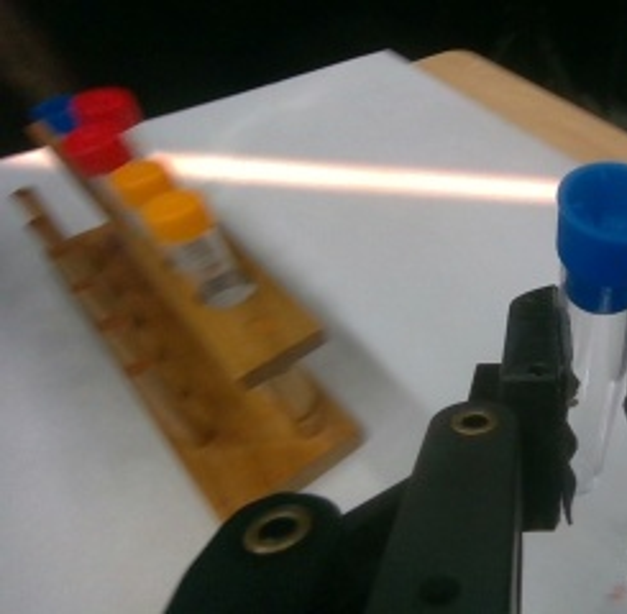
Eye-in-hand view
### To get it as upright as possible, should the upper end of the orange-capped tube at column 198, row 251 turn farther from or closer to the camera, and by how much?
Turn it 1° closer to the camera.

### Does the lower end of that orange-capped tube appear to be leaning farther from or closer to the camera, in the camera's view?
Farther from the camera.

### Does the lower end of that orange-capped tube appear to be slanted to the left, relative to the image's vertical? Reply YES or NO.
NO

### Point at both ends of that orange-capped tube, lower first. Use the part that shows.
column 233, row 304 and column 161, row 195

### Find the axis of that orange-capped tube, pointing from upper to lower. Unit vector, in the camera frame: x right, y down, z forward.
[0.31, 0.66, 0.69]

